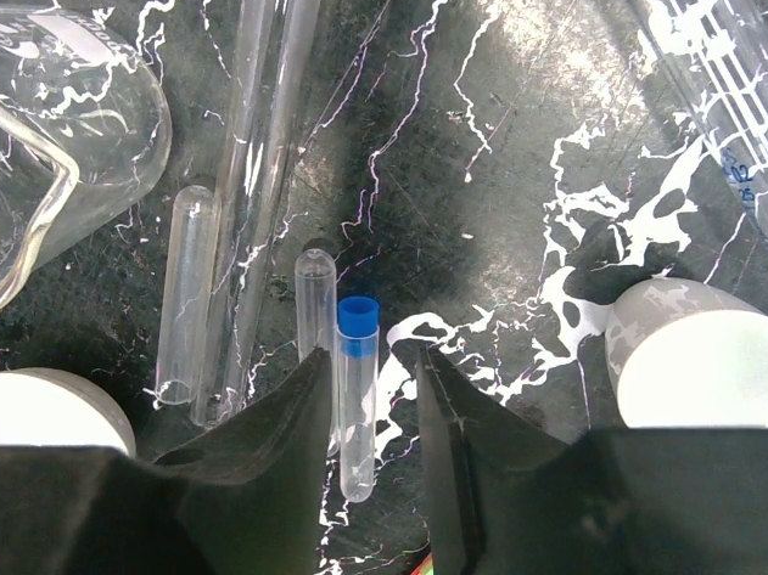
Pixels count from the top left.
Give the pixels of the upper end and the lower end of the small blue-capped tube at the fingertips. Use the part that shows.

(x=359, y=296) and (x=355, y=502)

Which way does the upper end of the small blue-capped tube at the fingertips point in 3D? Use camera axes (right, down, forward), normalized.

x=0.04, y=-0.87, z=-0.50

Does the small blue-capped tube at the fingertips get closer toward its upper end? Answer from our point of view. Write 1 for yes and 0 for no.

1

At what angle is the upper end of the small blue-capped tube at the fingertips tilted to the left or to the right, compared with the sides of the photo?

to the right by 1°

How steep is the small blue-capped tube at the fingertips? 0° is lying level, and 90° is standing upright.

3°

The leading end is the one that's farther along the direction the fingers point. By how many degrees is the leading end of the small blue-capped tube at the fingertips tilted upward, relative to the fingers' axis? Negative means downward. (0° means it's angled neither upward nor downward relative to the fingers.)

70

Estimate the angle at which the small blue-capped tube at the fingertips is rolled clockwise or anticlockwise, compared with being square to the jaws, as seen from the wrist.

clockwise by 2°

